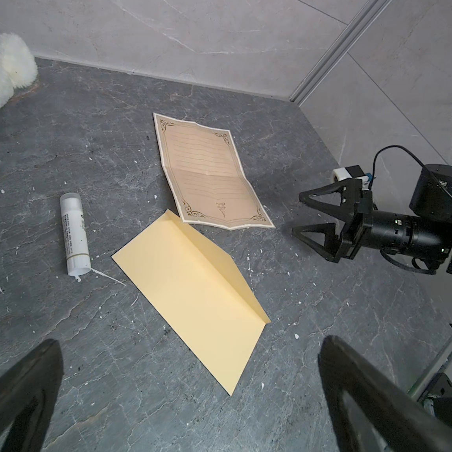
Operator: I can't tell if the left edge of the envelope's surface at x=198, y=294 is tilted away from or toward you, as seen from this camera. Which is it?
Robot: toward me
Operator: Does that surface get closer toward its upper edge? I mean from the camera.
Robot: no
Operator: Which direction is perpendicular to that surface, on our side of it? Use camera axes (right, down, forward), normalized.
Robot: x=0.52, y=-0.47, z=-0.71
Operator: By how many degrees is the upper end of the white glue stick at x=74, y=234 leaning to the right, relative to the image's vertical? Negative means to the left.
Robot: -7
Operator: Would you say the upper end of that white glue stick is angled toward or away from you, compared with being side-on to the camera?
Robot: away from me
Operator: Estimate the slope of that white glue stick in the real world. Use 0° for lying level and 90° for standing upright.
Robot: 1°
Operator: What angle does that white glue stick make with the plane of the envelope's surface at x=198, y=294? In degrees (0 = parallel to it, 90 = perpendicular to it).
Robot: 1°
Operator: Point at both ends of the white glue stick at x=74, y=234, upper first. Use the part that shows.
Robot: x=69, y=192 and x=79, y=276
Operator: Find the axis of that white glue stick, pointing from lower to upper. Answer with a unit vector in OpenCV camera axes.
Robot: x=-0.34, y=-0.89, z=0.31
